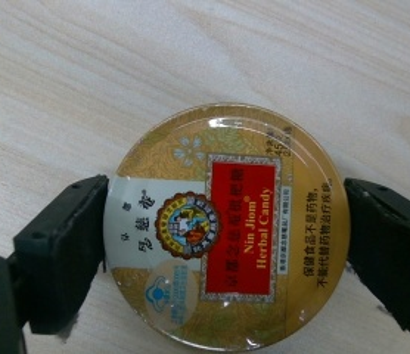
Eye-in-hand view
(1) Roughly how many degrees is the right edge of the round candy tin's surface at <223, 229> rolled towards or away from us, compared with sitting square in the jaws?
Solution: away by 3°
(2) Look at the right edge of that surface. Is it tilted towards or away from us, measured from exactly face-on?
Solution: away
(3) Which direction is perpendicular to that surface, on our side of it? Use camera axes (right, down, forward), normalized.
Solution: [0.09, -0.03, -1.00]
